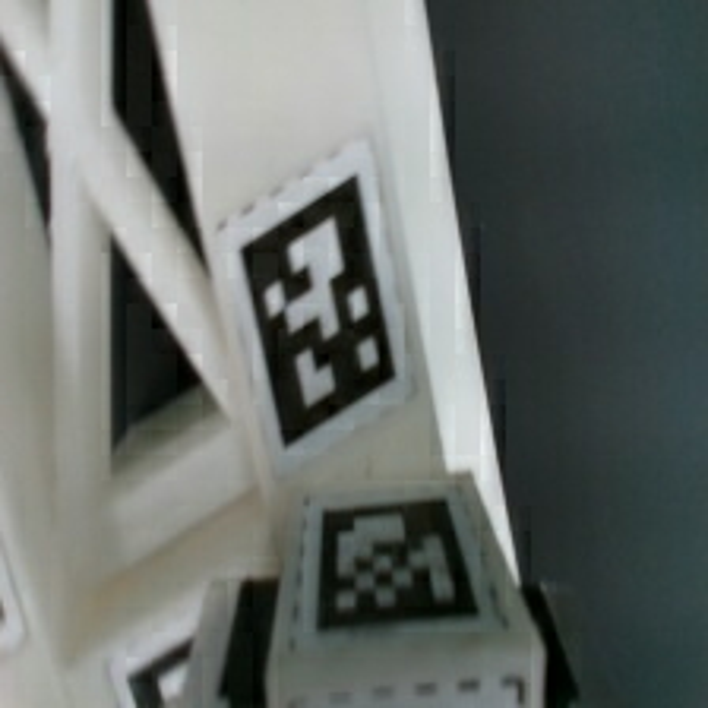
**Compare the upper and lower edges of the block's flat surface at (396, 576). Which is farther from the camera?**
upper

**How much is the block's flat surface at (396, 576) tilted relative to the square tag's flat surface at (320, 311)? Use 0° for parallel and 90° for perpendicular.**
86 deg

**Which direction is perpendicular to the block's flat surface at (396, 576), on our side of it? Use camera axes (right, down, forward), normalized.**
(-0.02, -0.95, -0.30)

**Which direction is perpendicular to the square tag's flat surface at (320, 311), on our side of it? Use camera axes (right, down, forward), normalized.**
(0.03, 0.23, -0.97)

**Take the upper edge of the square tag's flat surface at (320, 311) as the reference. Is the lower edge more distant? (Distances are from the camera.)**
yes

